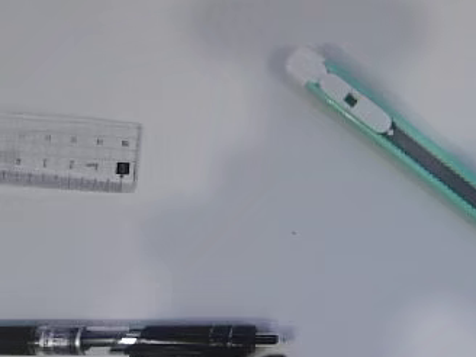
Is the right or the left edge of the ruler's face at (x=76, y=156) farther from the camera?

Left

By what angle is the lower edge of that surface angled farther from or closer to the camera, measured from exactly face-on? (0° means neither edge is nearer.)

Closer by 12°

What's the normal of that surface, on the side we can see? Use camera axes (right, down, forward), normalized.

(-0.27, -0.16, -0.95)

